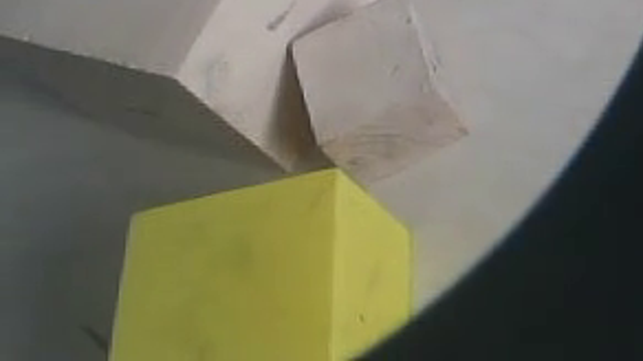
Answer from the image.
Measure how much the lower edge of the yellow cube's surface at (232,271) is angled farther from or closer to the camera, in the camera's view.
closer by 20 deg

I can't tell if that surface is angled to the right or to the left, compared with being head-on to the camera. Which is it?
left

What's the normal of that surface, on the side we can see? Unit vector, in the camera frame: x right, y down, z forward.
[-0.40, -0.35, -0.85]

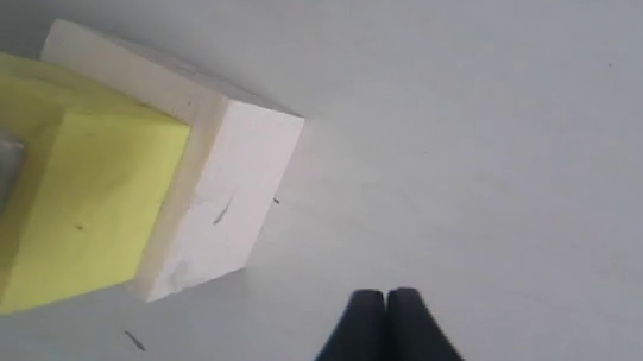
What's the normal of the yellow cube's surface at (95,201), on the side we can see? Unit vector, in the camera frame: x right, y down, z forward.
[0.88, 0.39, -0.28]

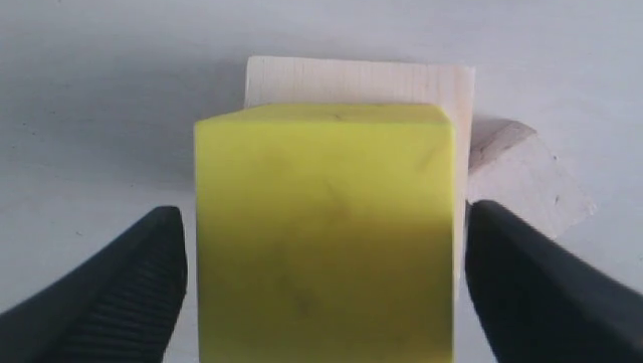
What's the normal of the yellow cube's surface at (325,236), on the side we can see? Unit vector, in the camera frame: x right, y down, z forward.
[-0.16, 0.19, -0.97]

